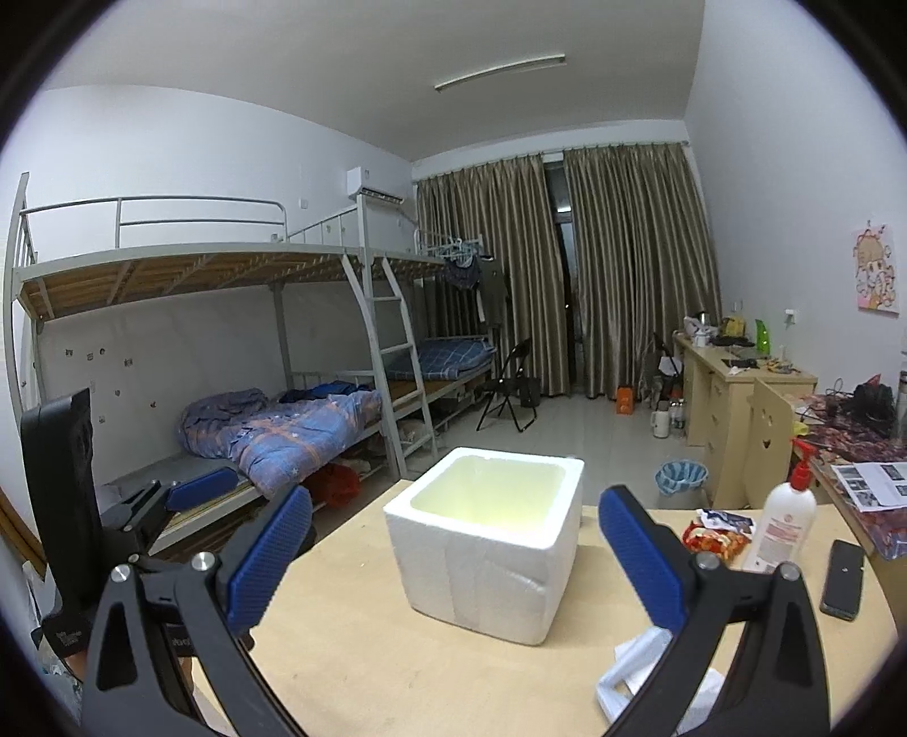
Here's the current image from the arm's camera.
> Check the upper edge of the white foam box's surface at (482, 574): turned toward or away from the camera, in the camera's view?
toward the camera
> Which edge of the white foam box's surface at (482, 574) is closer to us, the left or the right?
the right edge
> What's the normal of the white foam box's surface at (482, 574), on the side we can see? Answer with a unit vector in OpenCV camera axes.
[-0.46, 0.20, -0.87]
